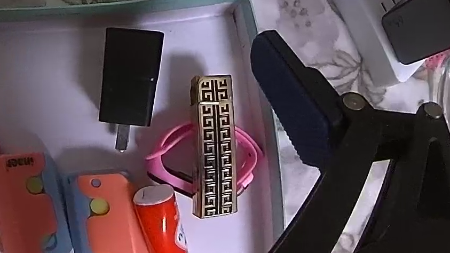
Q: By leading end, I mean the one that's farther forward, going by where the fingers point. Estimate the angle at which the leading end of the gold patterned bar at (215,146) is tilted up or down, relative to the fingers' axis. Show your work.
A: Ends: upper (210,74); lower (216,216)
Axis, lower to upper (right, down, forward): x=-0.10, y=-0.99, z=0.07
Fingers: x=-0.28, y=-0.74, z=0.62
Result: 37 degrees up
